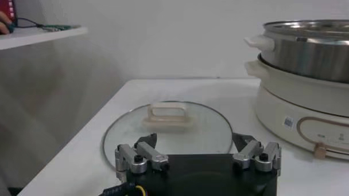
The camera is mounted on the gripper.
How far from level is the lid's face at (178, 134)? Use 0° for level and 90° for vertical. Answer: 0 degrees
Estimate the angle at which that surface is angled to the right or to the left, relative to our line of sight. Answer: left by 5 degrees
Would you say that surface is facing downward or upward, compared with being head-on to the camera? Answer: up
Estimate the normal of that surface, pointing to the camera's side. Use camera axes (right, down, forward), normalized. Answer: x=-0.05, y=-0.89, z=-0.45
